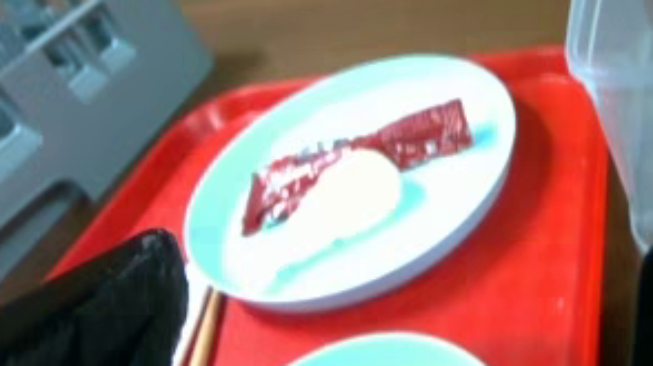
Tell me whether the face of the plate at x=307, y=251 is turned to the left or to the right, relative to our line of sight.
Left
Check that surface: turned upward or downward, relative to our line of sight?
Up
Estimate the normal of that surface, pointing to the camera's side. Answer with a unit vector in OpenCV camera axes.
(-0.41, -0.67, -0.62)
